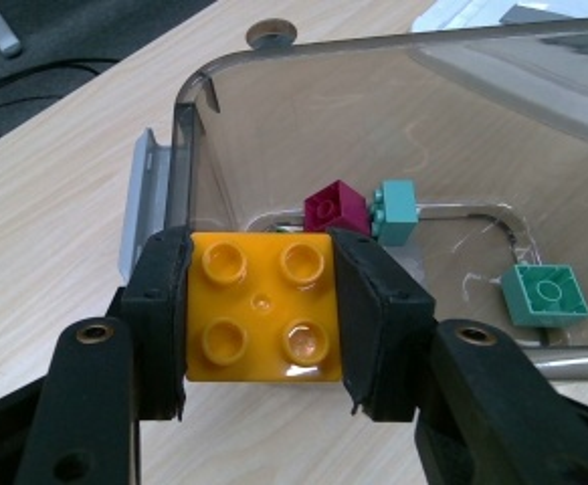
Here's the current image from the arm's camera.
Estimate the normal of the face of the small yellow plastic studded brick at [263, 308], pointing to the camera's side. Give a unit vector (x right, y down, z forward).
x=0.18, y=-0.25, z=-0.95
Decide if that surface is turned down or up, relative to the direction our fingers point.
up
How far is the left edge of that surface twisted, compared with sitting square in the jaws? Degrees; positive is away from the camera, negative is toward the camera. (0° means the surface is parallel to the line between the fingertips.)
-1
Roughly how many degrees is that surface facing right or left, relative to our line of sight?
right by 7 deg
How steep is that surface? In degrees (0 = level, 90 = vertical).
17 deg
